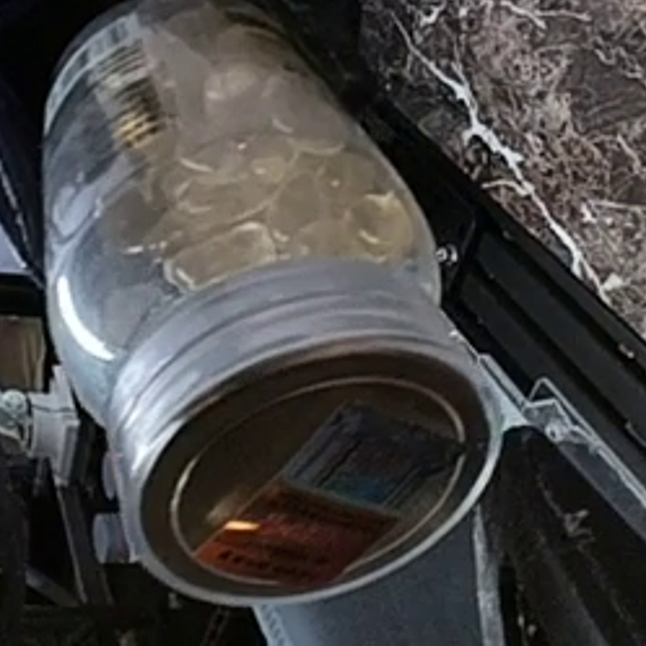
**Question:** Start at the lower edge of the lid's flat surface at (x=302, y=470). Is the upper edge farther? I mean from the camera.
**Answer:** no

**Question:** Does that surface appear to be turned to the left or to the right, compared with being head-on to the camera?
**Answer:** to the right

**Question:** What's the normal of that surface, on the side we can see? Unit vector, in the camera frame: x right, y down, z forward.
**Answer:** x=0.27, y=0.54, z=-0.80

